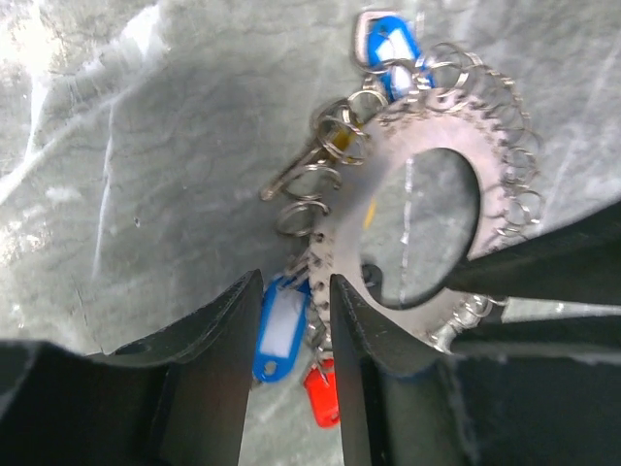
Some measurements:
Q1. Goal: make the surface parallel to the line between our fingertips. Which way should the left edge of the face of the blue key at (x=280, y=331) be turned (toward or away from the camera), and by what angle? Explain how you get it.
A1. Normal (right, down, forward): [0.48, 0.09, -0.87]
Line between the fingertips: [1.00, 0.01, 0.00]
Result: turn it away from the camera by 29°

